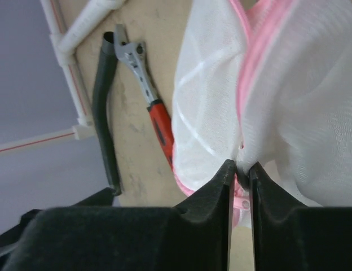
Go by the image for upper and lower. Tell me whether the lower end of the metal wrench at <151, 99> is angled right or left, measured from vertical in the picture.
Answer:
right
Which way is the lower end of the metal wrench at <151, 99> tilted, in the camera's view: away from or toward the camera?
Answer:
toward the camera
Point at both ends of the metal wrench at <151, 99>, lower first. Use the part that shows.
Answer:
<178, 164> and <120, 23>
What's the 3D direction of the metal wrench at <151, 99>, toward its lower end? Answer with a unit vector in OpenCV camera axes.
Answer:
(0.37, 0.91, -0.19)
